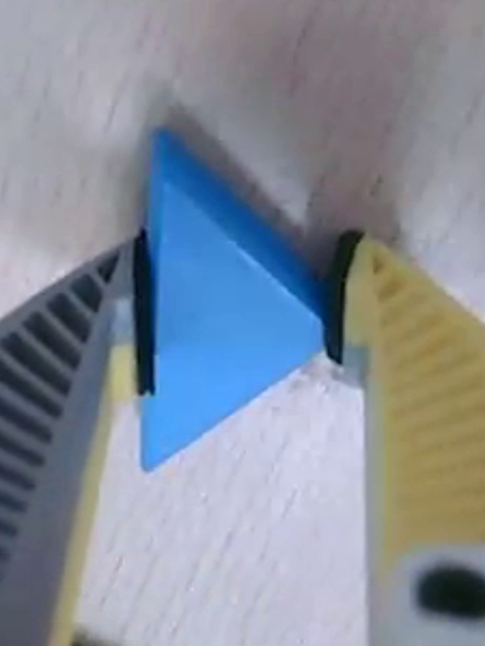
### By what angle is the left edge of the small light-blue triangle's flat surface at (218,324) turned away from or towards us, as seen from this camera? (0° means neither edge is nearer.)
2° towards us

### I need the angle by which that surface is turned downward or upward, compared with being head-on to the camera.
36° downward

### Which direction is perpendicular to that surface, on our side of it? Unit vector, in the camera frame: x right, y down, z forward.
[0.05, 0.58, -0.81]

